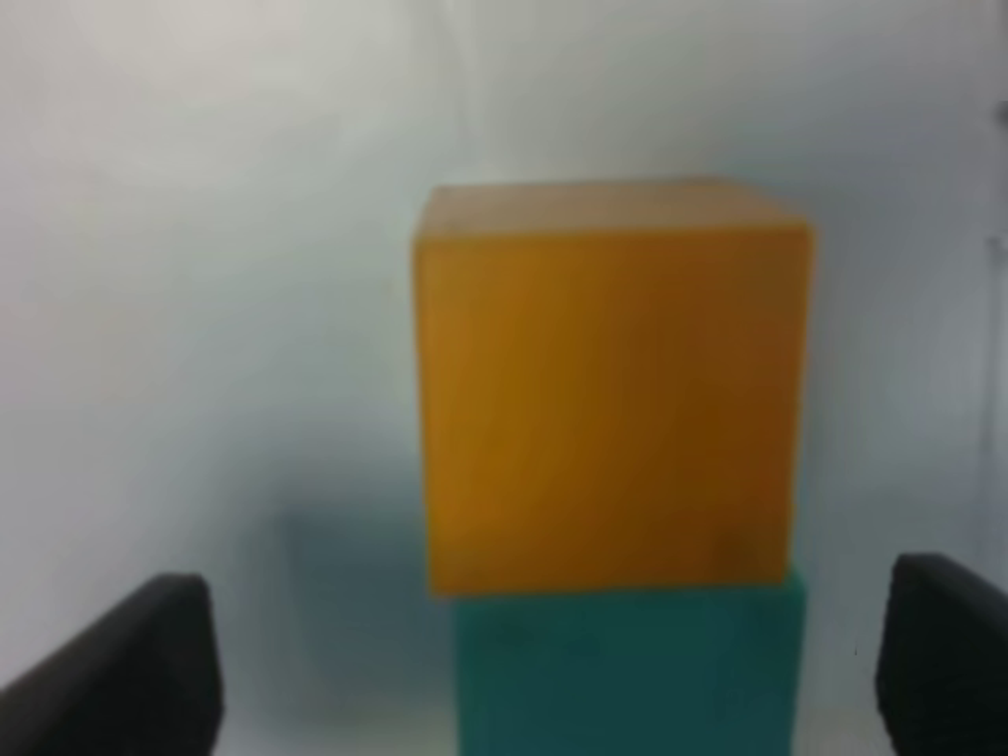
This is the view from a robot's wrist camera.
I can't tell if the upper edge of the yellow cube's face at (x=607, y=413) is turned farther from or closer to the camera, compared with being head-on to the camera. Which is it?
Closer.
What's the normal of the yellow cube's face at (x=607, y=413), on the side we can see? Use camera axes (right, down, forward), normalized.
x=0.07, y=0.33, z=-0.94
